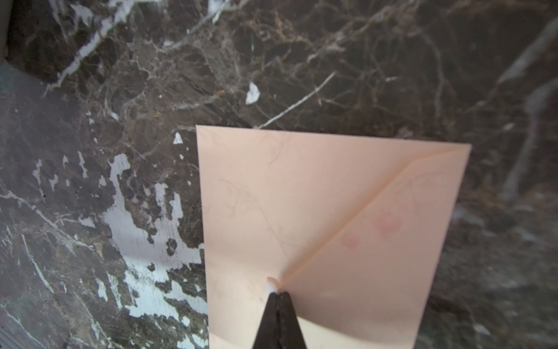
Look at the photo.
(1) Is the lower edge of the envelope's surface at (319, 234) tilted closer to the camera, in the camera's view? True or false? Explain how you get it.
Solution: Normal (right, down, forward): x=-0.36, y=0.22, z=-0.91
Result: False
